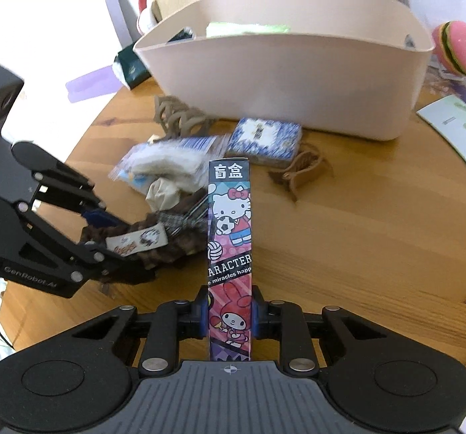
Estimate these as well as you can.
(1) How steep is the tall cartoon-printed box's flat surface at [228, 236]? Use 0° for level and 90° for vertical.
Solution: 19°
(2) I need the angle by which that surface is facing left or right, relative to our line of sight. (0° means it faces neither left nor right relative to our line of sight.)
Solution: 3° left
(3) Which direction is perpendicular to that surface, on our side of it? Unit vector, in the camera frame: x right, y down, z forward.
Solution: [-0.04, -0.21, -0.98]
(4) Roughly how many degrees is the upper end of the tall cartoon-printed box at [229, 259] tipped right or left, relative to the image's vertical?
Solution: 0°
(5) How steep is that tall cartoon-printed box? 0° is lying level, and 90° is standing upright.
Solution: 15°
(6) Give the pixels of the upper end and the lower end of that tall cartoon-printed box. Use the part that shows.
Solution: [229, 158] and [229, 360]
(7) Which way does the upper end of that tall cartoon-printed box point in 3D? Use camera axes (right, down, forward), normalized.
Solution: [0.00, -0.98, 0.20]
